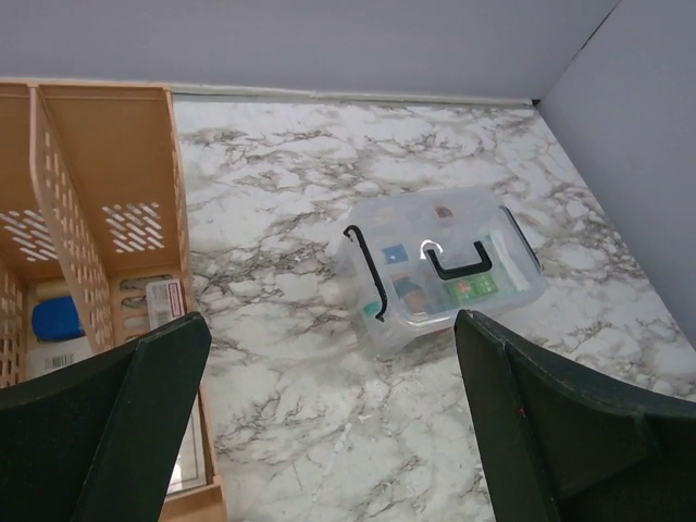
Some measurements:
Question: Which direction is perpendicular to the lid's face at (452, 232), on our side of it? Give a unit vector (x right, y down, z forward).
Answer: (0.29, -0.50, -0.82)

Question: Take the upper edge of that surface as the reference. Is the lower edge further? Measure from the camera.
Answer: No.

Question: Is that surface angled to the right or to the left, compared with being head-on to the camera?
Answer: To the right.

